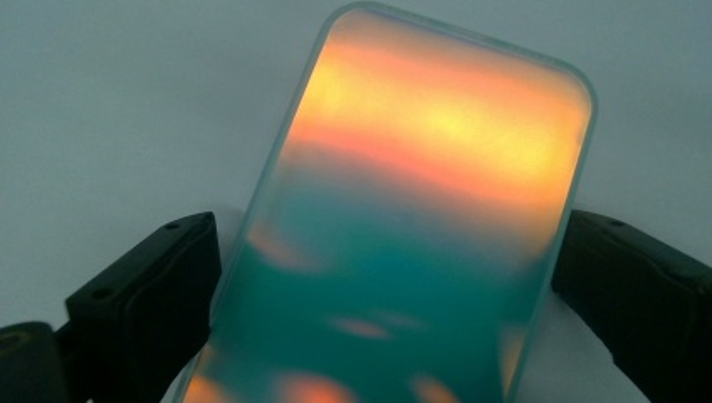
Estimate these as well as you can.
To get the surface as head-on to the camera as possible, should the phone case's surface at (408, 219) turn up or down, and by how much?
Turn it down by 2 degrees

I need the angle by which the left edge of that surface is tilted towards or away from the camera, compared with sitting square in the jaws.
0 degrees

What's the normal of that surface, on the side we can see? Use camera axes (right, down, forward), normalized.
(0.01, -0.09, -1.00)

